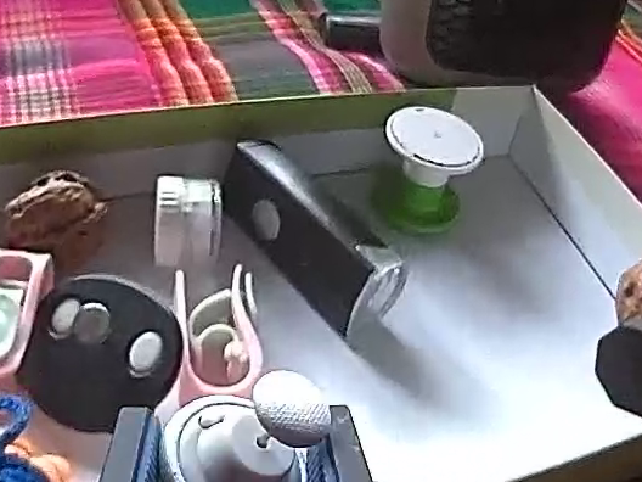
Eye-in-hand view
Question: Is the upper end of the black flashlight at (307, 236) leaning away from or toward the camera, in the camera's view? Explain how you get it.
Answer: Ends: upper (230, 150); lower (383, 322)
Axis, lower to upper (right, down, forward): [-0.61, -0.67, 0.43]
Result: away

